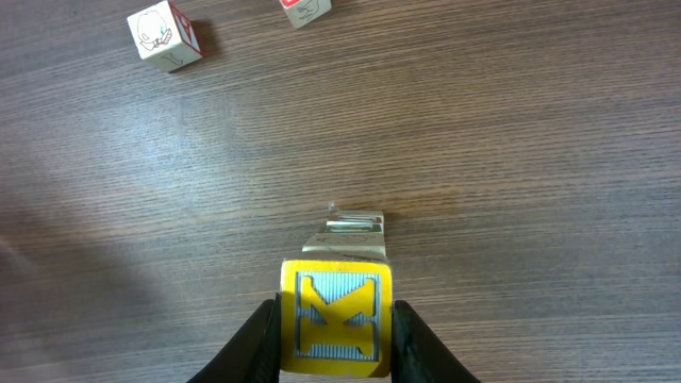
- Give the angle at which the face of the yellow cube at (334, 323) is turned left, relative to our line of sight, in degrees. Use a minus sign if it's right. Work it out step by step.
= Normal (right, down, forward): [-0.08, -0.05, -1.00]
Result: 6
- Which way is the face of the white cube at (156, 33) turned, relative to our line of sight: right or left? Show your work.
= Normal (right, down, forward): [-0.11, 0.08, -0.99]
Result: left
